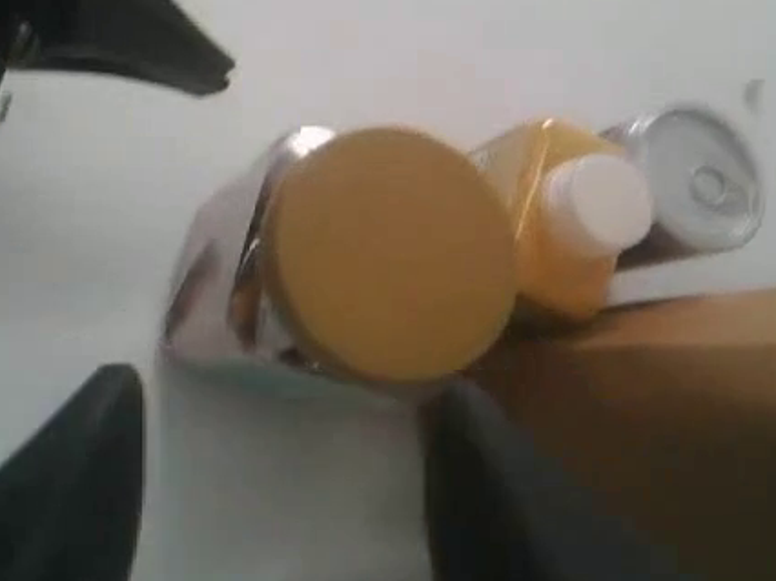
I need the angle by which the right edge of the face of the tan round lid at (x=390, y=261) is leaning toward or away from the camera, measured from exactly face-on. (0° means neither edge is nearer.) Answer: 24 degrees away
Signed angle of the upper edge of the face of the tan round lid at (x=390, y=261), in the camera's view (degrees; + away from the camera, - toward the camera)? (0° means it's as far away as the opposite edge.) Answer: 14
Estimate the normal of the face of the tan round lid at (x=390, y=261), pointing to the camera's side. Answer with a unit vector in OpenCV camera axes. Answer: [0.39, -0.20, -0.90]
